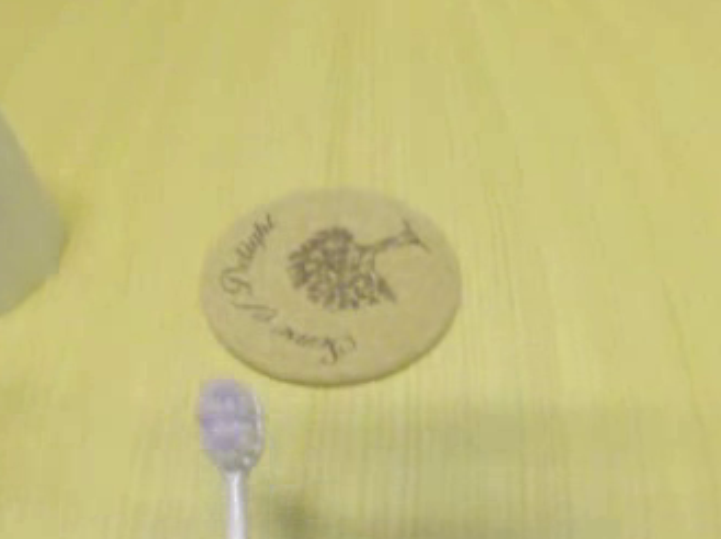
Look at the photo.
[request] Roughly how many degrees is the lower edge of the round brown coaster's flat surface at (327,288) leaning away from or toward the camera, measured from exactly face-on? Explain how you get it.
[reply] Normal (right, down, forward): [0.00, -0.63, -0.78]
Result: Toward by 37 degrees.
